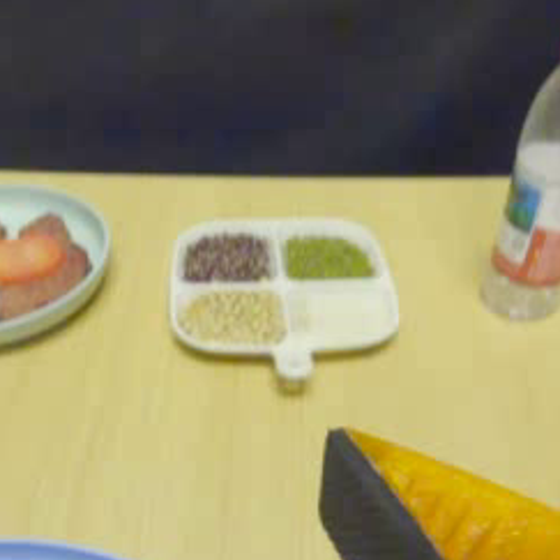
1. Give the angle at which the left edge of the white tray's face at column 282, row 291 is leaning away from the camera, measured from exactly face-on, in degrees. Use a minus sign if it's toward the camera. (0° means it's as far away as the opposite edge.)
-6
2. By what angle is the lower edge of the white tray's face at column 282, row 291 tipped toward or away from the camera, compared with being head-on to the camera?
48 degrees toward.
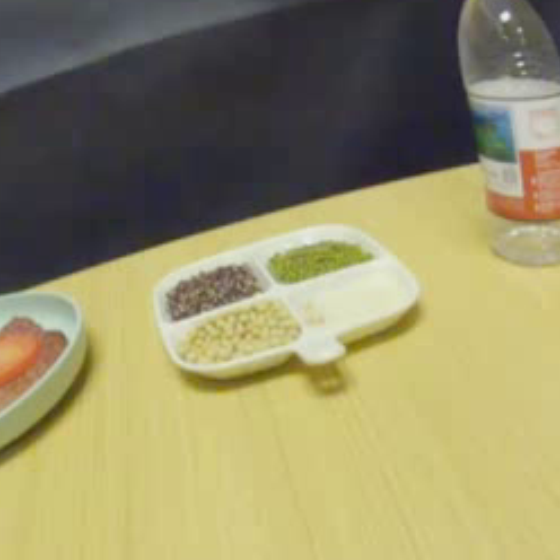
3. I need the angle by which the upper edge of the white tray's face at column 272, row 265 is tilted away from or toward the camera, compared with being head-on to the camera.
62 degrees away.
